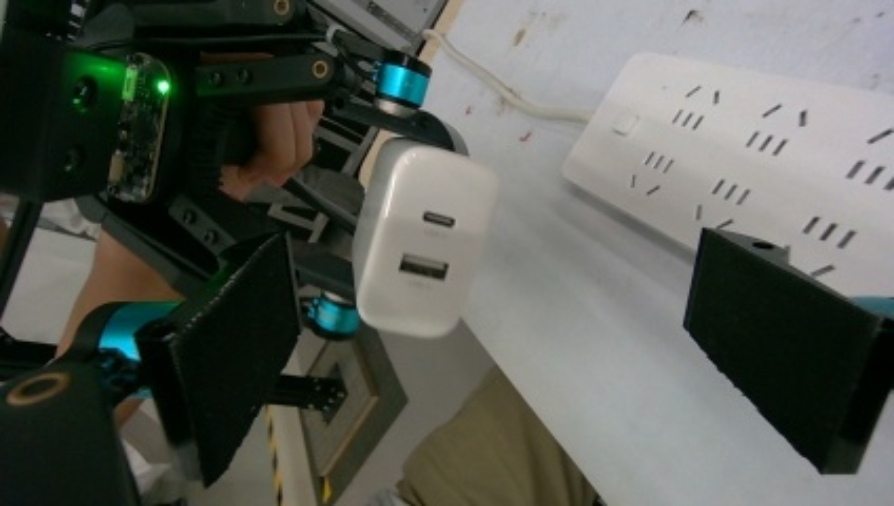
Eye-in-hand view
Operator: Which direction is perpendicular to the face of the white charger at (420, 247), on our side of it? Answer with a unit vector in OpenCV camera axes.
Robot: (0.10, 0.27, -0.96)
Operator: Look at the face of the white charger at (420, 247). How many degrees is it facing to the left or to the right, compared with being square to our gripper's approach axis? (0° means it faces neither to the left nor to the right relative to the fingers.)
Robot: 6° right
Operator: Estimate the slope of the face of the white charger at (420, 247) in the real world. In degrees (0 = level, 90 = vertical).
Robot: 65°
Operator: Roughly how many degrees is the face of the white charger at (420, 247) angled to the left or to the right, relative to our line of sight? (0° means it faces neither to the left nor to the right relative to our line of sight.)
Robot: 3° right
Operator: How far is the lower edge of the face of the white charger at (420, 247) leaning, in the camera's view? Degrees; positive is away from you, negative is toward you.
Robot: 15
